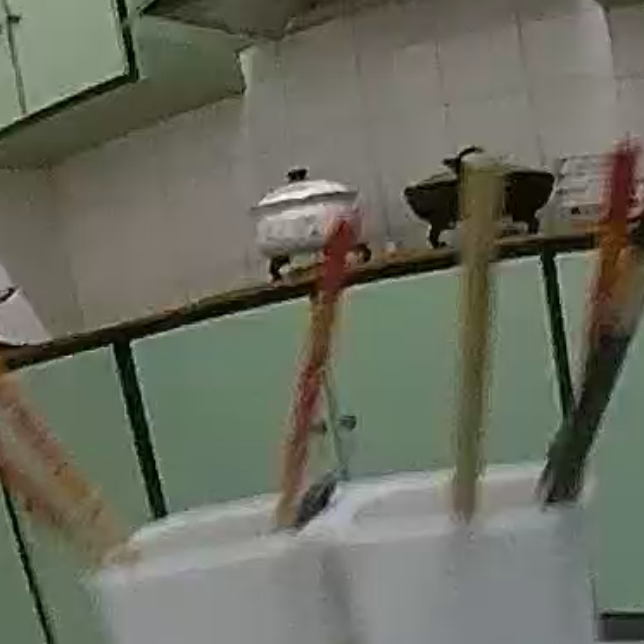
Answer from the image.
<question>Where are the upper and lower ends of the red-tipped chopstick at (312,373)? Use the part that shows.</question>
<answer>(345,220) and (282,529)</answer>
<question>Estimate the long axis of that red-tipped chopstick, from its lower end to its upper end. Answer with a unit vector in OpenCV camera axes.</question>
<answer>x=0.17, y=-0.91, z=-0.37</answer>
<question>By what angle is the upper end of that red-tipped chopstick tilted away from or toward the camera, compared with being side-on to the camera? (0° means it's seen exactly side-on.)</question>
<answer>25 deg toward</answer>
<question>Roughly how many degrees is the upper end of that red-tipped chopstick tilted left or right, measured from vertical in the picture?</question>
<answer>11 deg right</answer>
